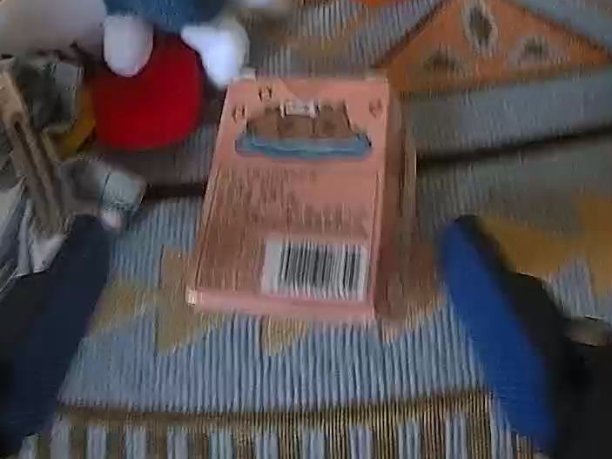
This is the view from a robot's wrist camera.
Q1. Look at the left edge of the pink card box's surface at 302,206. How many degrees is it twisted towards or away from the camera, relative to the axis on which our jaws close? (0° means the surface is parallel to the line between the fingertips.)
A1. away by 10°

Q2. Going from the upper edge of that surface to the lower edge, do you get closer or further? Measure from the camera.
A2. closer

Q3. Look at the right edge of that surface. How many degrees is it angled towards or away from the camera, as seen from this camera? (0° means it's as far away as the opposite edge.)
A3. towards by 7°

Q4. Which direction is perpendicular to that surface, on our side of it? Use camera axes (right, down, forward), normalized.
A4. [-0.11, -0.30, -0.95]

